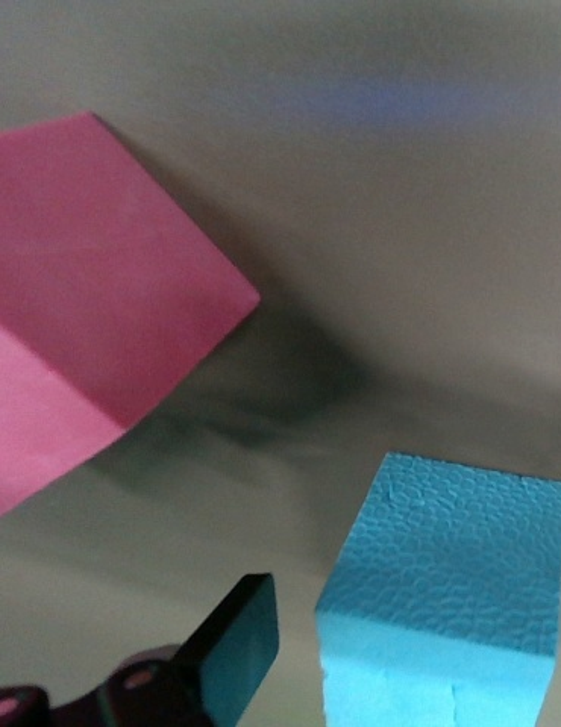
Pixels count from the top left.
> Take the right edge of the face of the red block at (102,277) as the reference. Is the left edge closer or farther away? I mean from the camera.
Closer.
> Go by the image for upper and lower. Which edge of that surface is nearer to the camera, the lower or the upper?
The lower edge.
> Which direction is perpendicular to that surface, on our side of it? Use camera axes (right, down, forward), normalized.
x=0.61, y=-0.41, z=-0.67
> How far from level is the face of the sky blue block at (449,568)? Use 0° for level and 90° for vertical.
90°.
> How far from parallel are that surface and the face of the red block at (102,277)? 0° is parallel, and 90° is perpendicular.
48°.
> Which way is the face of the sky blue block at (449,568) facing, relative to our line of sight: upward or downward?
Upward.
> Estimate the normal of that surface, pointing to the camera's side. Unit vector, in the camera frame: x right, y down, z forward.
x=-0.07, y=-0.83, z=-0.56
